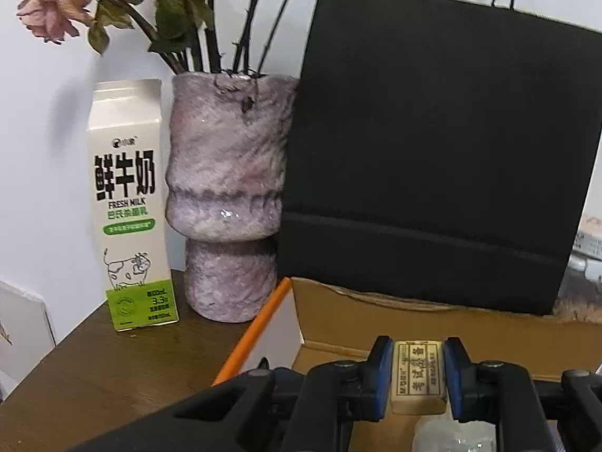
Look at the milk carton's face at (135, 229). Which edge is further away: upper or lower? the lower edge
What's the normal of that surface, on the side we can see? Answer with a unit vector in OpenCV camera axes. (0.38, 0.32, -0.87)
